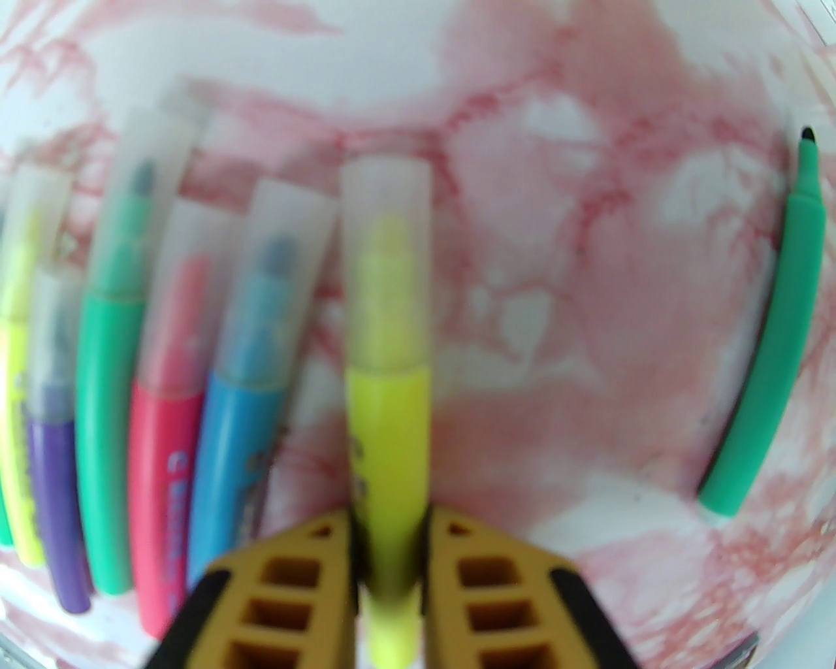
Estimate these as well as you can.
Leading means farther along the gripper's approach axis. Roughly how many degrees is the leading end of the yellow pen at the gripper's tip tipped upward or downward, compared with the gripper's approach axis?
72° upward
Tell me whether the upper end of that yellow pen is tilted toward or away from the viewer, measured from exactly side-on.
Toward the viewer
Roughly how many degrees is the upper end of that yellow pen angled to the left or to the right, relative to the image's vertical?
0°
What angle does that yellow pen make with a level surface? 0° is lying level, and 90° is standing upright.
3°
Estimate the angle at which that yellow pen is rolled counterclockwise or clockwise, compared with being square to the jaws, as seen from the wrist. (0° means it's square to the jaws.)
1° clockwise
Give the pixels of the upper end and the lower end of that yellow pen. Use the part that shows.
(x=389, y=156) and (x=390, y=668)
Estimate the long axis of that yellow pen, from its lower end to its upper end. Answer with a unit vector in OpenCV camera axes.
(0.01, -0.98, -0.20)
